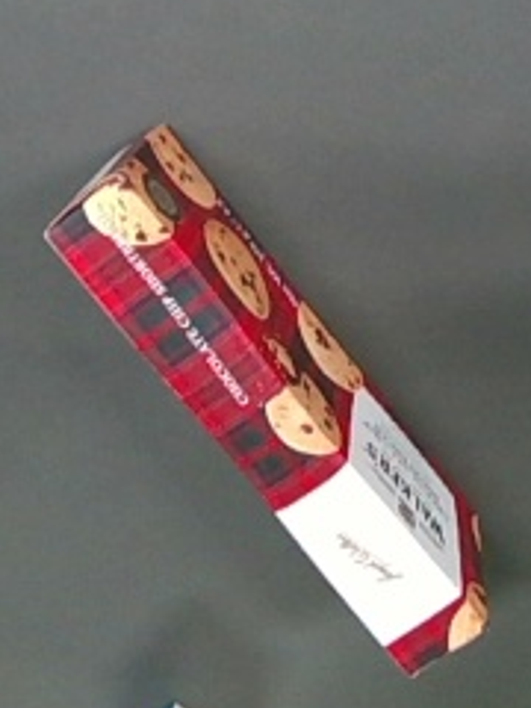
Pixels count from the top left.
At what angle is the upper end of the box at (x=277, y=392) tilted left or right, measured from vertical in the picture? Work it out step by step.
Ends: upper (x=102, y=165); lower (x=470, y=641)
Result: left by 38 degrees
